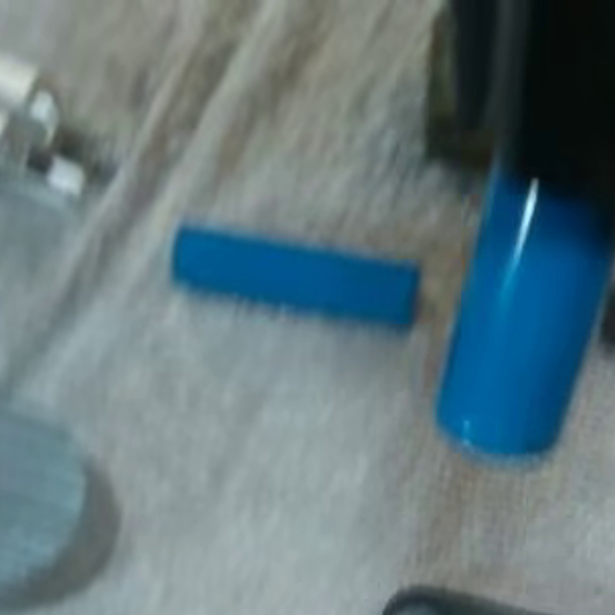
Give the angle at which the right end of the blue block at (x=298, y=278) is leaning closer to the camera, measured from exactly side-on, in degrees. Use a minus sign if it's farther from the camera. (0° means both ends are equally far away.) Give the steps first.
Ends: right (x=418, y=300); left (x=172, y=255)
Axis, left to right (right, down, forward): (0.97, 0.16, -0.16)
Result: 10

